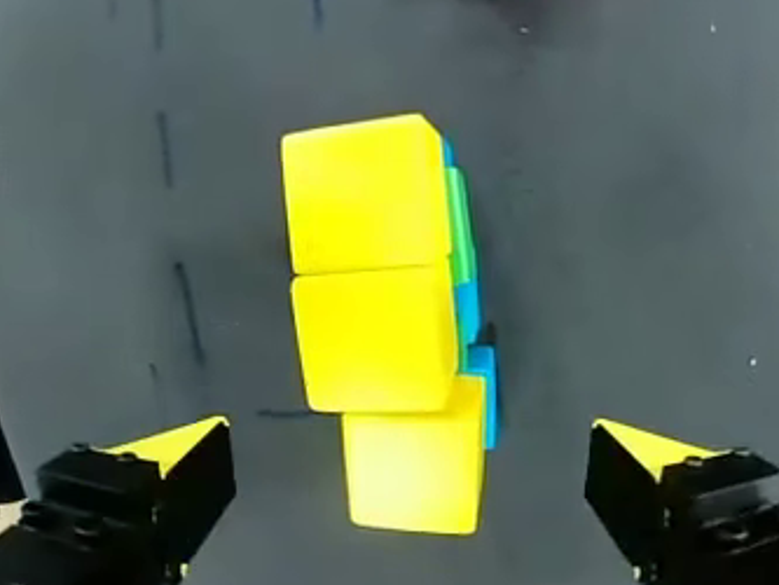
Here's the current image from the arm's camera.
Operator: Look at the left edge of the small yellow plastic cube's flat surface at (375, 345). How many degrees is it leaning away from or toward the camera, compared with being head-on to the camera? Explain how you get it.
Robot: Normal (right, down, forward): [-0.19, 0.14, -0.97]
Result: 13° away.
